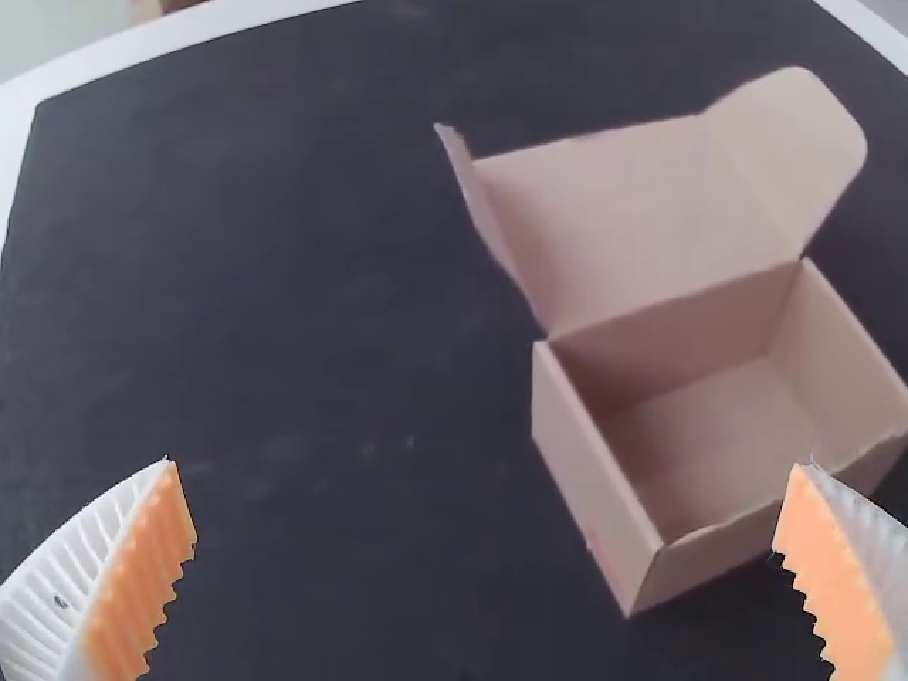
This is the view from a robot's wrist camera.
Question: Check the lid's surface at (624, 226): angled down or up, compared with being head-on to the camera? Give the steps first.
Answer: Normal (right, down, forward): (-0.02, -0.53, -0.85)
Result: up

